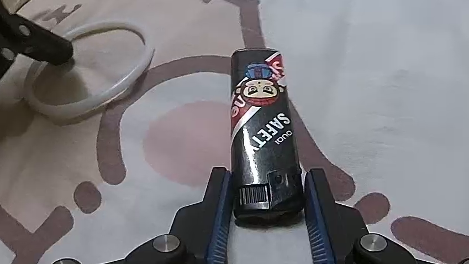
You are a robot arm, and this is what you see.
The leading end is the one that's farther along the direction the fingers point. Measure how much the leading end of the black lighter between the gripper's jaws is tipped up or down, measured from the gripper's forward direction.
up by 31°
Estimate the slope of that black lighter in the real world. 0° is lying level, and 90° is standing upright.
1°
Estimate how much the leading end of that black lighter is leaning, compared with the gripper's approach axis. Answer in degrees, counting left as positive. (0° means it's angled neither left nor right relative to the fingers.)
3
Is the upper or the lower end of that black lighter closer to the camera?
lower
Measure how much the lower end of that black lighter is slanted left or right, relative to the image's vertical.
right by 3°
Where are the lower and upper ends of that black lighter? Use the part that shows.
(269,225) and (261,48)
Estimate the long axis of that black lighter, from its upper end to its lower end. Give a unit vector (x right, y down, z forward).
(-0.02, 0.79, -0.61)
